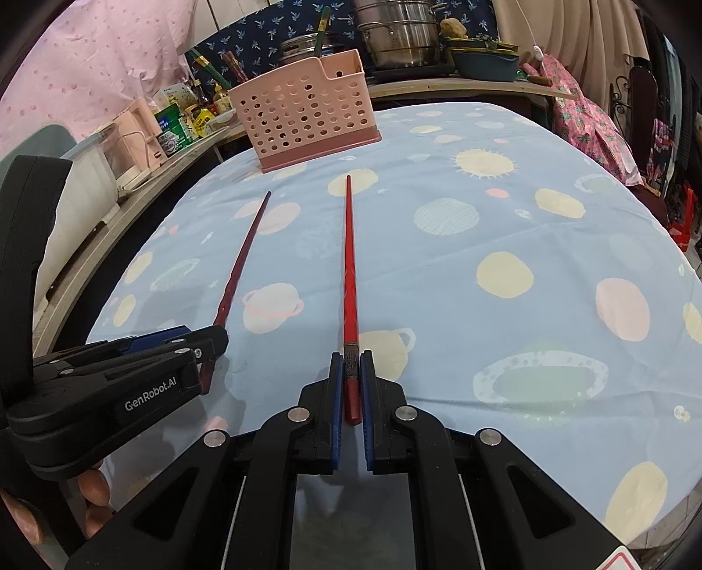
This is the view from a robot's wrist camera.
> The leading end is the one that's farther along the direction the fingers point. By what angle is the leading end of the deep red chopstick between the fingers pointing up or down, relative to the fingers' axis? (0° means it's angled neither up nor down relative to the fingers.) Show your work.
Ends: upper (348, 175); lower (353, 425)
Axis, lower to upper (right, down, forward): [-0.01, -0.69, 0.72]
Fingers: [0.00, -0.22, 0.97]
Result: 31° up
